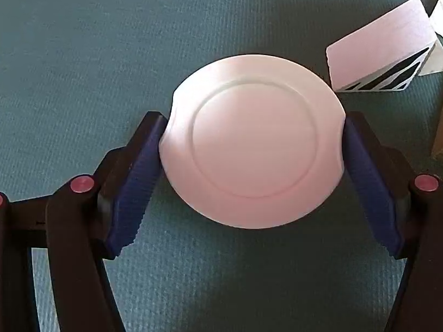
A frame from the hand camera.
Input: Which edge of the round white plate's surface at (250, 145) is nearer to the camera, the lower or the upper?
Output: lower
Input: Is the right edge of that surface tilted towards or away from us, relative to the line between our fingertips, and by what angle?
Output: away by 1 degree
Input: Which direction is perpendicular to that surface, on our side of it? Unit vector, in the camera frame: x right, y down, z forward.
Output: [-0.07, -0.25, -0.97]
